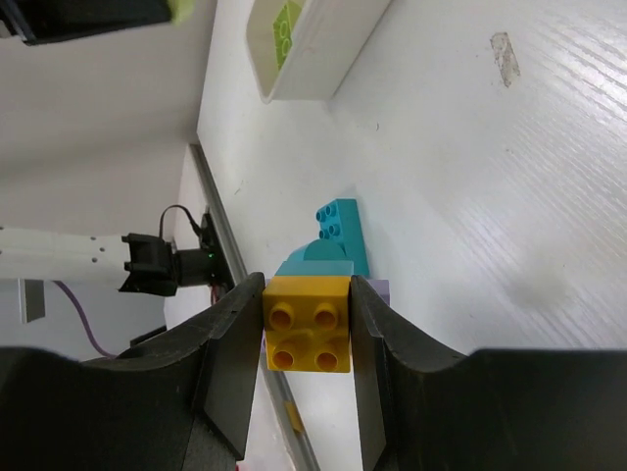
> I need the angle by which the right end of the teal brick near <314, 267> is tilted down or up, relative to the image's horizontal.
0°.
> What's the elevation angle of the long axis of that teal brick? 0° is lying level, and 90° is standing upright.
55°.
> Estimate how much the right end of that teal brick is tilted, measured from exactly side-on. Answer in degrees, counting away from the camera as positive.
-5
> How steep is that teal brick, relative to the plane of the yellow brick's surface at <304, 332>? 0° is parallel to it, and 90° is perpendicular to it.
3°.
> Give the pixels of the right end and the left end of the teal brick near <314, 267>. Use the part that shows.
<353, 267> and <275, 268>
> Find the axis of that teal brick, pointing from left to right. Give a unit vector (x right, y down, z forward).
[1.00, -0.01, -0.09]
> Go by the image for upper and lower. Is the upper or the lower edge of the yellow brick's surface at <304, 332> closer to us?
The upper edge.
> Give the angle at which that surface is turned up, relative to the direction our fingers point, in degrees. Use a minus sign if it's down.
36
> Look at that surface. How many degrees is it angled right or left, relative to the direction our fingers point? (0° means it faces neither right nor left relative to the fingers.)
7° left.
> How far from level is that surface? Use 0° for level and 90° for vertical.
53°.
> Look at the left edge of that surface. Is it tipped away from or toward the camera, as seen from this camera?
Away from the camera.
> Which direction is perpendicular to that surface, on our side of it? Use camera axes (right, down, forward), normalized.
[-0.13, 0.24, -0.96]
